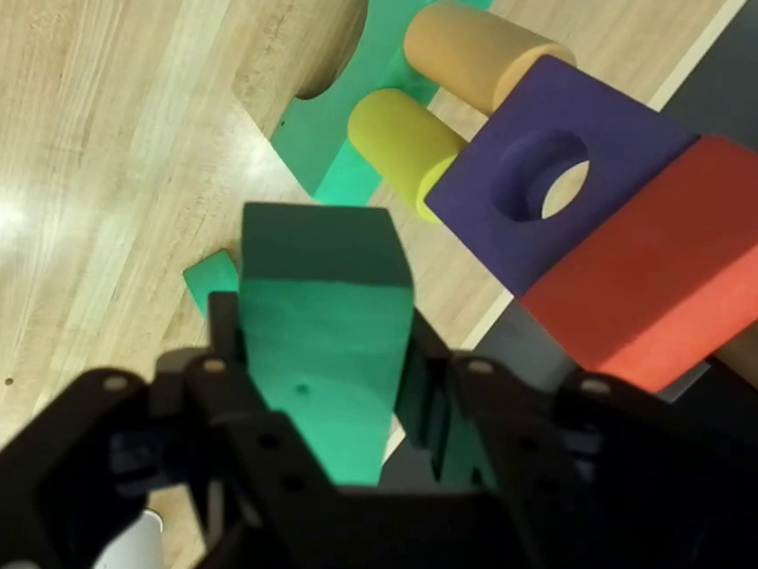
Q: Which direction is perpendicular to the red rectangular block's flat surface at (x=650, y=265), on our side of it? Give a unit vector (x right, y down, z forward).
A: [-0.60, -0.35, -0.72]
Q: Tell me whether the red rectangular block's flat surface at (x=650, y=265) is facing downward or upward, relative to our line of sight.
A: up
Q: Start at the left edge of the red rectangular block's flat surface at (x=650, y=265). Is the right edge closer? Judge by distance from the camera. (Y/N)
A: Y
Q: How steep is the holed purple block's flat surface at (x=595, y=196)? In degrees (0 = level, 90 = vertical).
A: 88°
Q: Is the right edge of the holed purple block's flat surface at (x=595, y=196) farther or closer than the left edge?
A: closer
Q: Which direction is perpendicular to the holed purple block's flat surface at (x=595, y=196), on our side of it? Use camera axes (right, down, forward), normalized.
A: [-0.68, -0.30, -0.67]
